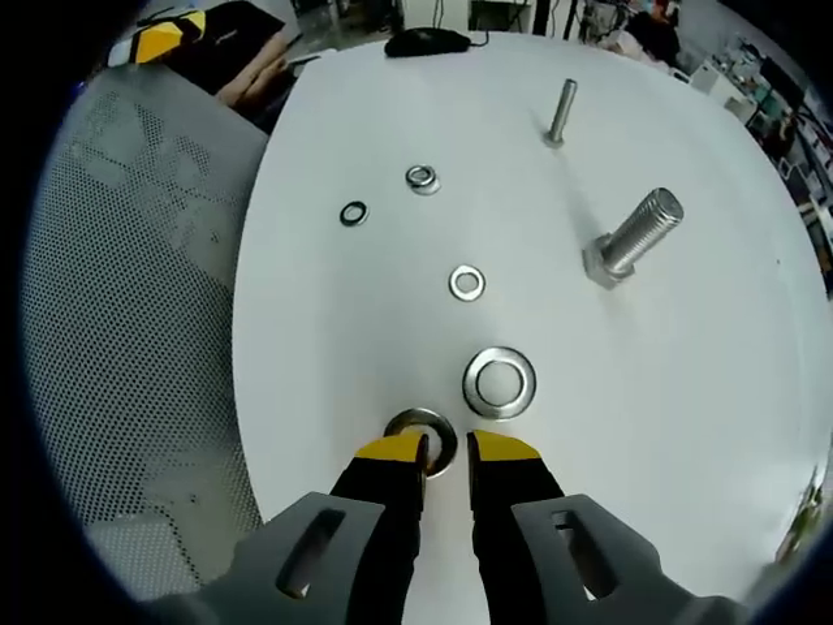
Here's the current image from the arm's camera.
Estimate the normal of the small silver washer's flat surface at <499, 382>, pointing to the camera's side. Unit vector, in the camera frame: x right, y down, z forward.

[-0.12, -0.27, -0.95]

